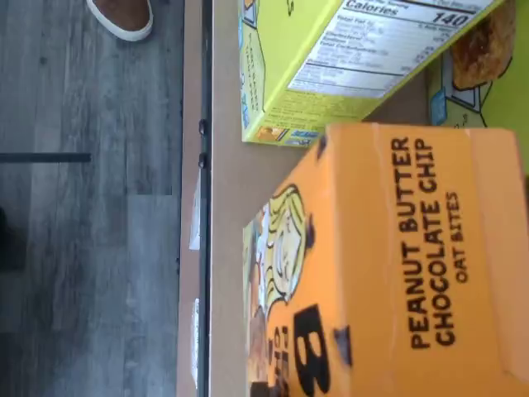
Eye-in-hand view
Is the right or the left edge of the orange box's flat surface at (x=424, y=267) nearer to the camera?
Left

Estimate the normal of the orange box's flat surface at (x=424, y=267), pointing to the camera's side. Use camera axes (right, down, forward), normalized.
(0.10, -0.24, -0.97)

